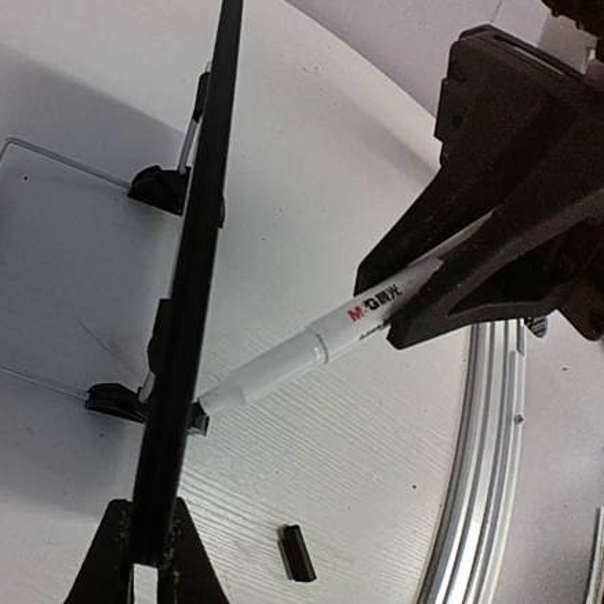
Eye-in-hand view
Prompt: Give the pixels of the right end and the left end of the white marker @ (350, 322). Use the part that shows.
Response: (491, 219) and (203, 414)

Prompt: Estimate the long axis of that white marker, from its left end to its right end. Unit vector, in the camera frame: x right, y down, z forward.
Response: x=0.80, y=-0.49, z=0.34

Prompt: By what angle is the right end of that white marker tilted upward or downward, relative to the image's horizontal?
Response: Upward by 34 degrees.

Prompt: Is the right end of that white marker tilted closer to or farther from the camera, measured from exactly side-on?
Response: Farther from the camera.

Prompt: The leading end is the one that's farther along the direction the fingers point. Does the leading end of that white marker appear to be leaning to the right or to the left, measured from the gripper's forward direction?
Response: To the right.

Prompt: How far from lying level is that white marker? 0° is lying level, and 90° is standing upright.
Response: 23 degrees.

